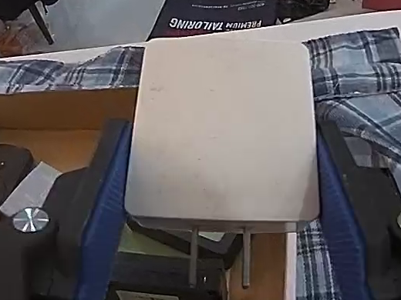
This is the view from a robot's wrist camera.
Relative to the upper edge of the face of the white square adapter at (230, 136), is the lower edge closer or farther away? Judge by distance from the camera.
closer

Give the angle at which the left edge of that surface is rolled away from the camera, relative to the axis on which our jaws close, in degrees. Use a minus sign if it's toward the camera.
5

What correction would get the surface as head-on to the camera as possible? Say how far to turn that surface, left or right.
turn it right by 3°

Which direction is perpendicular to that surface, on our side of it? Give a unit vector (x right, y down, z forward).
[-0.11, -0.29, -0.95]

